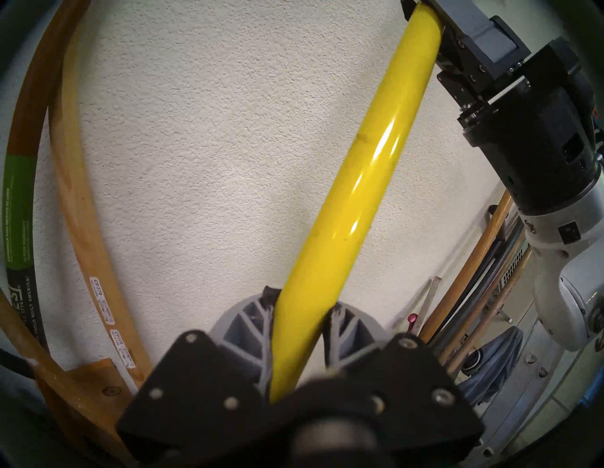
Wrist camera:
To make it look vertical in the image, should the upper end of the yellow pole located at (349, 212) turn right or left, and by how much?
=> Turn it left by 23°.
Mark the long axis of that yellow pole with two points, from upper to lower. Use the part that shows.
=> (429, 5) and (266, 397)
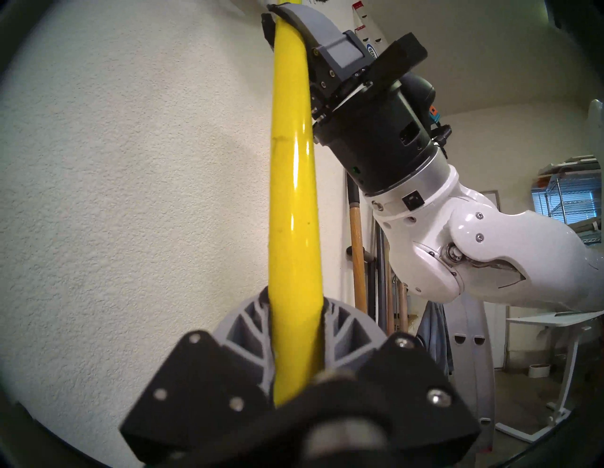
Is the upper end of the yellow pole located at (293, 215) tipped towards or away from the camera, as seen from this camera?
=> Away from the camera.
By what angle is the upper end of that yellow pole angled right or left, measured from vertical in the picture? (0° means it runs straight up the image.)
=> Left by 2°.
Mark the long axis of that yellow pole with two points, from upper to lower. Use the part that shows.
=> (287, 17) and (300, 404)
